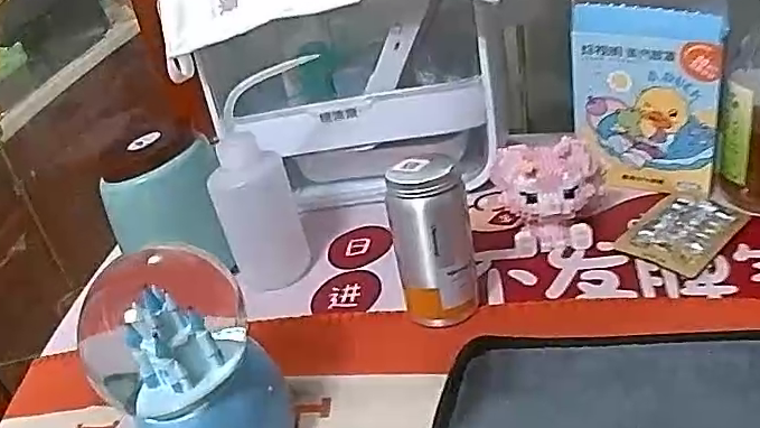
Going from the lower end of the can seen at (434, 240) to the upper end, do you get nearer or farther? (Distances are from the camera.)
nearer
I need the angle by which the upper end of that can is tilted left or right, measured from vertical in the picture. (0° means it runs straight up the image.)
left by 9°
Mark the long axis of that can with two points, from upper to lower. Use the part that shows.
(421, 155) and (447, 325)
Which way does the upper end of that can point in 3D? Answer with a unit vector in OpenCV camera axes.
x=-0.19, y=-0.91, z=-0.37
